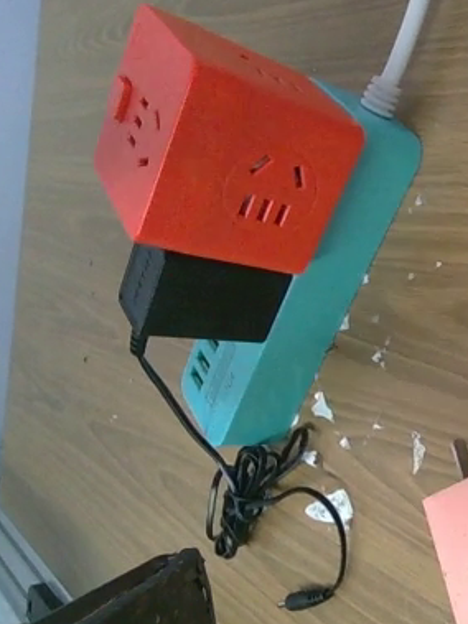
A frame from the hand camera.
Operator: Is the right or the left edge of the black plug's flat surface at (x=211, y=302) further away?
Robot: the right edge
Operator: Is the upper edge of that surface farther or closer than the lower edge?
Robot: closer
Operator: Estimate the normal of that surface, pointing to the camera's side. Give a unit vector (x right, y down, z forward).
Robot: x=0.33, y=0.57, z=-0.75
